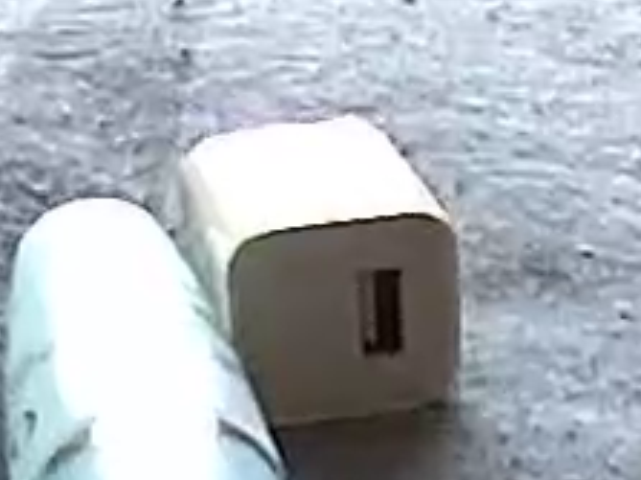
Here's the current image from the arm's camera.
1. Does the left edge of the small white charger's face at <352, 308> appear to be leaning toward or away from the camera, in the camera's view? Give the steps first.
Normal (right, down, forward): x=0.27, y=0.27, z=-0.93
Result: Toward
